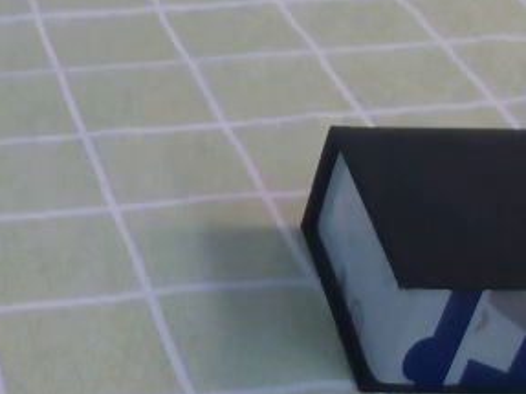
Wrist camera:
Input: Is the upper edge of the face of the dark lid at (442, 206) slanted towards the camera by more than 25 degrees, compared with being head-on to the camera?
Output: Nope
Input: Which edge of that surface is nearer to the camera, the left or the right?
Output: The left edge
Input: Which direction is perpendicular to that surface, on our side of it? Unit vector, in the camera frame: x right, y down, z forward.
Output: [0.20, -0.73, -0.66]
